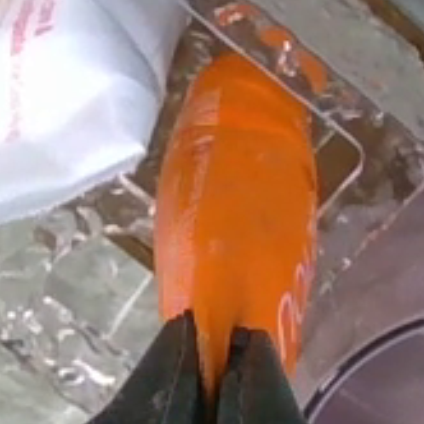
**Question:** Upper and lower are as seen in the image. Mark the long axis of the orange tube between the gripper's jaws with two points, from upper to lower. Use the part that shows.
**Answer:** (x=238, y=54) and (x=239, y=394)

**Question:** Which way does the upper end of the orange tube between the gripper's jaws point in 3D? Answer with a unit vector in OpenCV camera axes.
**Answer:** (0.02, -0.52, 0.85)

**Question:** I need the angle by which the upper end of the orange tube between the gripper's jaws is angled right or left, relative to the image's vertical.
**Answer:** 0 deg

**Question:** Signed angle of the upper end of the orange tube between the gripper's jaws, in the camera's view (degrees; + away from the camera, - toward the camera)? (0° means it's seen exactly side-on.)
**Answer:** 60

